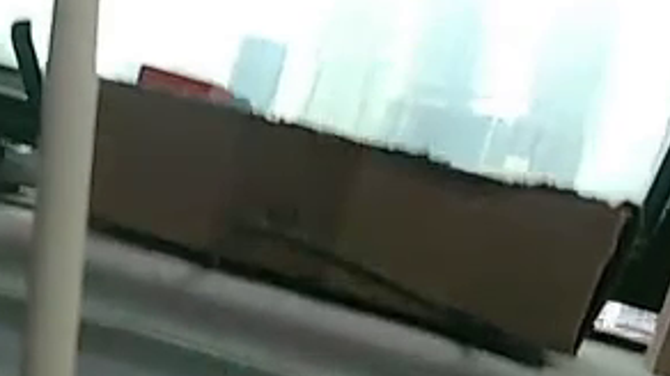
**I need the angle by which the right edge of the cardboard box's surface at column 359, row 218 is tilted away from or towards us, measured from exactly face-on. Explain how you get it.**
Normal (right, down, forward): (-0.11, 0.03, -0.99)
Result: towards us by 5°

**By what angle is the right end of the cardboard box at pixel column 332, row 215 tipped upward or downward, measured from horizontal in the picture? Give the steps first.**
Ends: right column 605, row 291; left column 86, row 147
Result: downward by 16°

